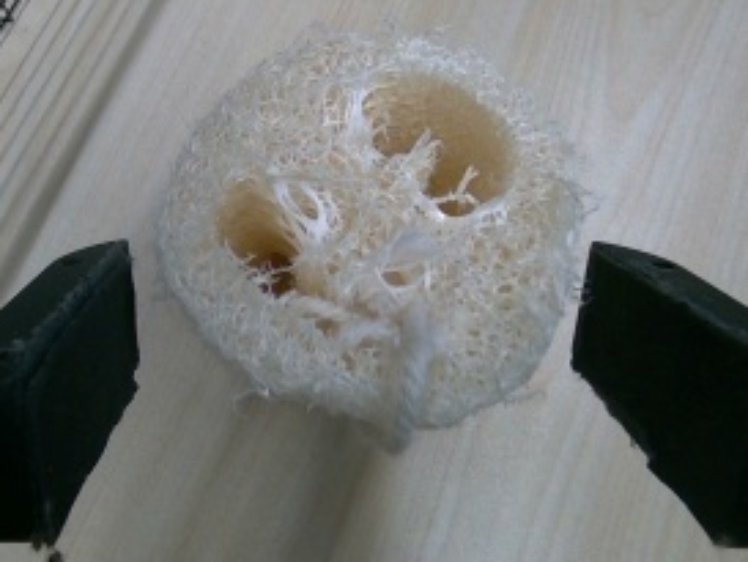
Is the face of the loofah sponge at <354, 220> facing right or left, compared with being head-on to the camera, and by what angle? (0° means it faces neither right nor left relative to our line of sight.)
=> right by 2°
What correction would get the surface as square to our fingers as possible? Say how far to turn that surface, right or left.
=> turn it right by 4°
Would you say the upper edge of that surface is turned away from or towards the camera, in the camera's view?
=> away from the camera
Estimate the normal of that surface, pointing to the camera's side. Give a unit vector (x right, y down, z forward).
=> (0.06, -0.37, -0.93)
